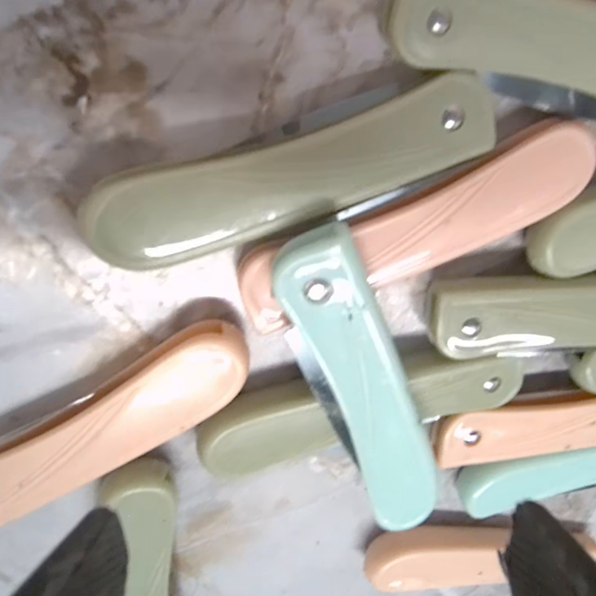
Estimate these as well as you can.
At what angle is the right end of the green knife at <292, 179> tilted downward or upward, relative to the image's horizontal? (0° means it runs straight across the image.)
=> Upward by 19°.
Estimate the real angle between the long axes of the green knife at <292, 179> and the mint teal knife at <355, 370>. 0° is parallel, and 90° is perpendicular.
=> 83°.
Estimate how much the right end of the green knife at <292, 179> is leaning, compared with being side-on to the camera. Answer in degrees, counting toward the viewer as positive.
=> -7
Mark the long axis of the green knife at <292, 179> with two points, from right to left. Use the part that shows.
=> <494, 110> and <87, 250>
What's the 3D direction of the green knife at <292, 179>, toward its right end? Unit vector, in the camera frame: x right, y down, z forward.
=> [0.95, -0.32, 0.04]
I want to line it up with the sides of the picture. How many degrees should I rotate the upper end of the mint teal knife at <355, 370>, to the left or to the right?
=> Turn it to the right by 23°.
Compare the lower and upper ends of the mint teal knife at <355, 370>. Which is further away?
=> The lower end.
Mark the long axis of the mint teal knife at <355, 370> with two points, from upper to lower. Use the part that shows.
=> <299, 235> and <418, 523>
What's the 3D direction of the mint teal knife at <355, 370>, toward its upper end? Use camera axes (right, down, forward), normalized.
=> [-0.37, -0.77, -0.53]
